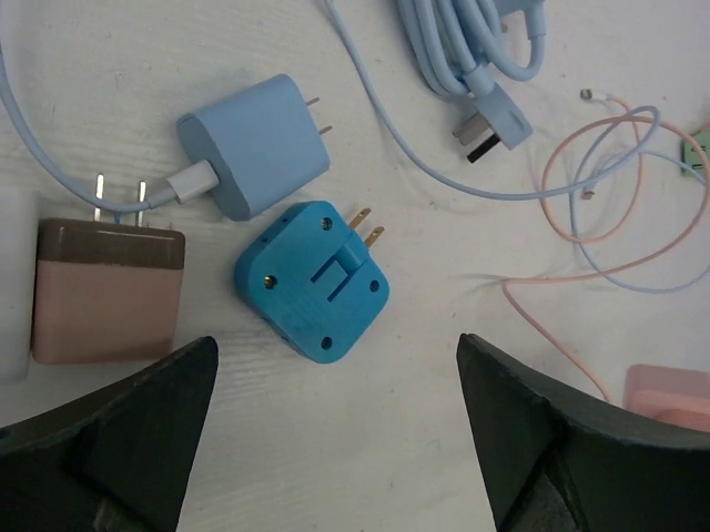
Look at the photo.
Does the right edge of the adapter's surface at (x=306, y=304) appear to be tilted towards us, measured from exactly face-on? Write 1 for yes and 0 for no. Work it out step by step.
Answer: Normal (right, down, forward): (0.57, 0.08, -0.82)
Result: 0
